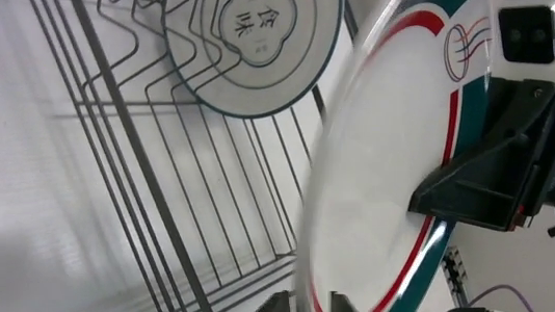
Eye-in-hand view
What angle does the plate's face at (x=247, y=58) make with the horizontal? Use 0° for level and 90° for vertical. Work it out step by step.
Normal (right, down, forward): [-0.39, 0.05, -0.92]
Up: [0.72, -0.35, -0.60]
Result: 76°.
